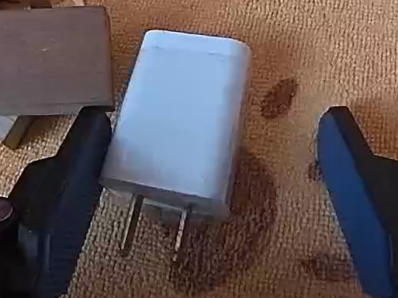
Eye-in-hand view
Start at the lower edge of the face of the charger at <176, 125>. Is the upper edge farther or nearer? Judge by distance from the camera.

Farther.

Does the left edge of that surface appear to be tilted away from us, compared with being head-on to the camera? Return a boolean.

True

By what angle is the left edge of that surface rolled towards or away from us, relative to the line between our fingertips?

6° away.

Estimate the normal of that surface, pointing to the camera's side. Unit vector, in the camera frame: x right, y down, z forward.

[-0.13, -0.33, -0.94]

